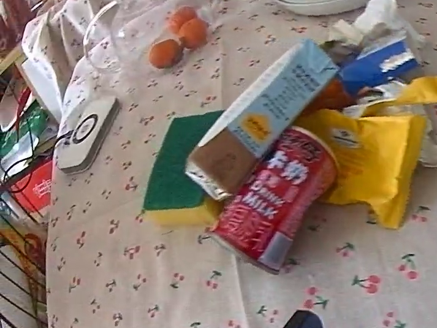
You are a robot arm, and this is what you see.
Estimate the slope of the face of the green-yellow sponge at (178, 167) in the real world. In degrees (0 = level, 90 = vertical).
2°
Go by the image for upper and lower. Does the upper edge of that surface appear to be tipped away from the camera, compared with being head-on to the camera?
yes
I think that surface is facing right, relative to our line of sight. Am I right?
no
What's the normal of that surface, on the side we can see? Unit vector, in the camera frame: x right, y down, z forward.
(-0.40, -0.58, -0.71)
